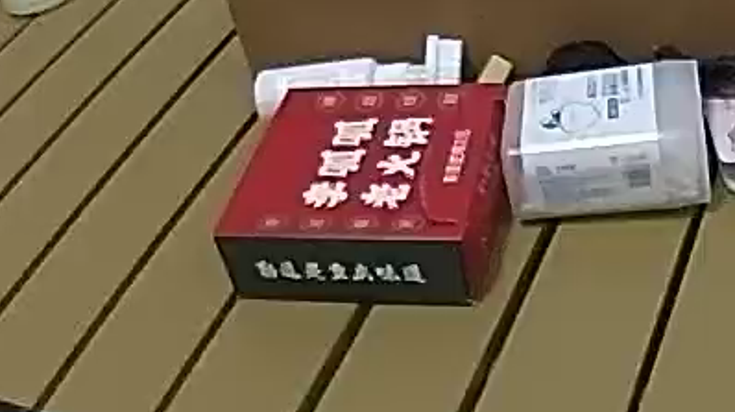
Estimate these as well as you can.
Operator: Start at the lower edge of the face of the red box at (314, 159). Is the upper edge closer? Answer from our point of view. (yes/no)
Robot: No
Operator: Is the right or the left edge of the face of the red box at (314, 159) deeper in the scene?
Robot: Left
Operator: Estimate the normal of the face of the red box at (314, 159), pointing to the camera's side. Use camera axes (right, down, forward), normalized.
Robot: (-0.20, -0.77, -0.61)
